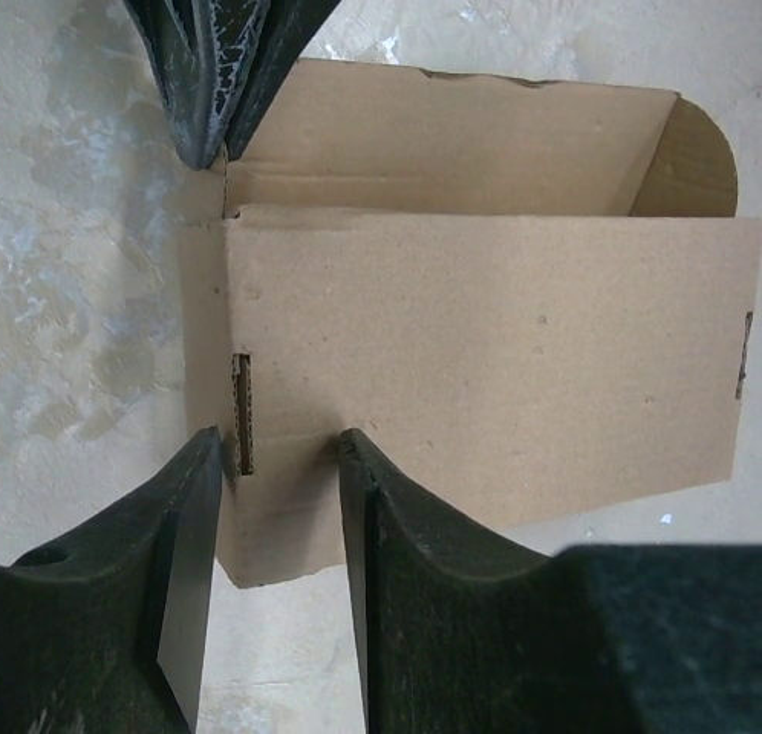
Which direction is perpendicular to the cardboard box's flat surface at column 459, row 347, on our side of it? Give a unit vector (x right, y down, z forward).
[0.49, 0.13, -0.86]
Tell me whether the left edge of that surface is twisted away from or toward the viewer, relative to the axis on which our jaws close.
Toward the viewer
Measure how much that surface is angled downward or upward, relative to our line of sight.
8 degrees downward
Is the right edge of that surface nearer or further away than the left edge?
Further away
